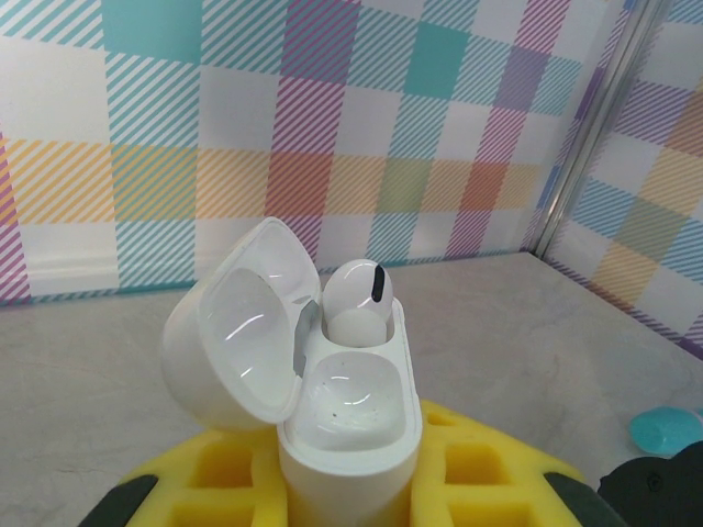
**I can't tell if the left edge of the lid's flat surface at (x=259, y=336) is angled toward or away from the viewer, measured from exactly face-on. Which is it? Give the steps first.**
Normal (right, down, forward): x=0.82, y=-0.53, z=-0.23
Result: Toward the viewer

